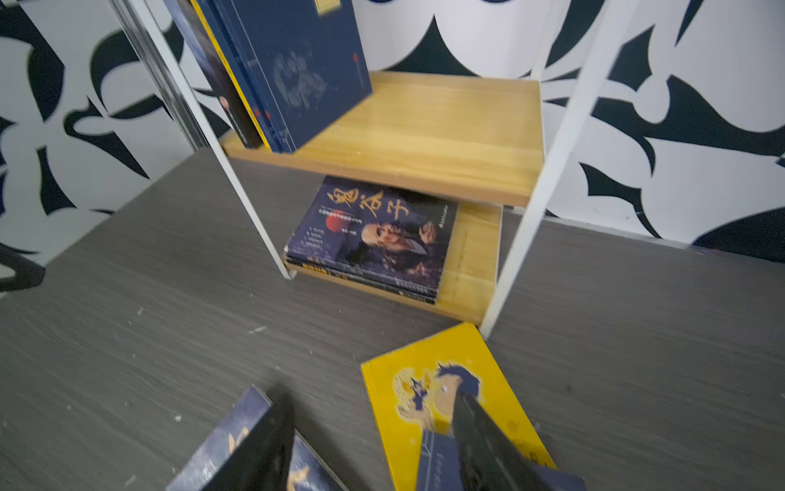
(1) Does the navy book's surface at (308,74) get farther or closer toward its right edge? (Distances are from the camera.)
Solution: farther
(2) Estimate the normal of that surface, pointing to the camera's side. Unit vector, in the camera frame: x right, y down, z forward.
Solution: x=0.82, y=0.25, z=-0.52
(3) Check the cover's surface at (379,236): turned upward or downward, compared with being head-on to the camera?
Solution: up
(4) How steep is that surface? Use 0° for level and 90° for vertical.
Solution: 3°
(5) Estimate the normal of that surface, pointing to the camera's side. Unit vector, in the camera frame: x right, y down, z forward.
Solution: x=-0.04, y=-0.62, z=-0.78
